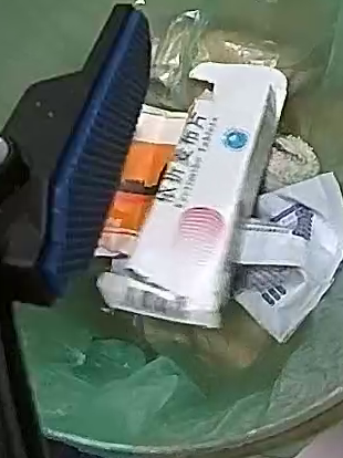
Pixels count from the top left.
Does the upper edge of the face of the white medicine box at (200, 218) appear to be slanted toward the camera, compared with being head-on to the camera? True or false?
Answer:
False
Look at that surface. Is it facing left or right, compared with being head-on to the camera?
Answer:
Left
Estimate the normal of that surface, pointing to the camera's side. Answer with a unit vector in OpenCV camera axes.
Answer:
x=-0.30, y=-0.28, z=-0.91
